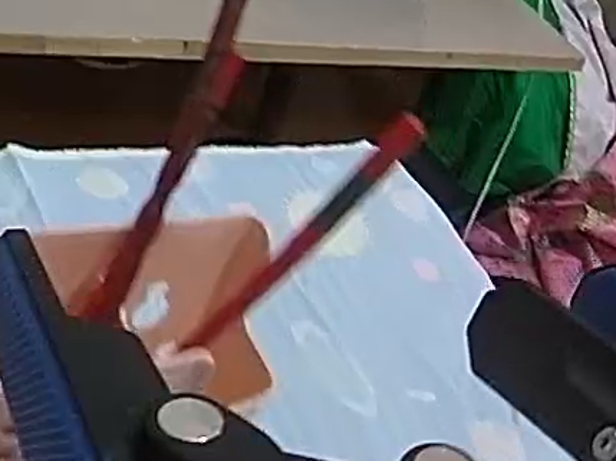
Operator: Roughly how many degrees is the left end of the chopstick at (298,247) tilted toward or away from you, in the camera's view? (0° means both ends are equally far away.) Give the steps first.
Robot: Ends: left (168,366); right (418,120)
Axis, right to left (right, down, forward): x=-0.68, y=0.64, z=0.36
Result: Away by 23°.
